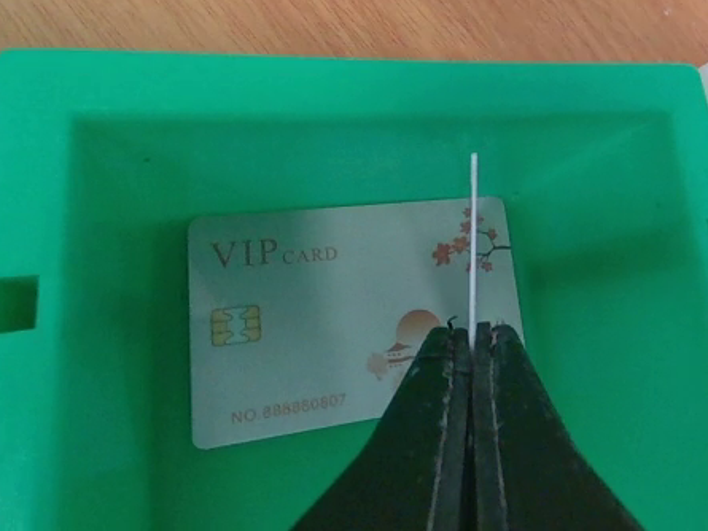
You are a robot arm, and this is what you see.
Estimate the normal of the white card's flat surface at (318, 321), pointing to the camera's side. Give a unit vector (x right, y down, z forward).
x=0.15, y=-0.10, z=-0.98
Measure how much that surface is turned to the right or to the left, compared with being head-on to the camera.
right by 6°
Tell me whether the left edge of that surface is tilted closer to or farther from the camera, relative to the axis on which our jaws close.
closer
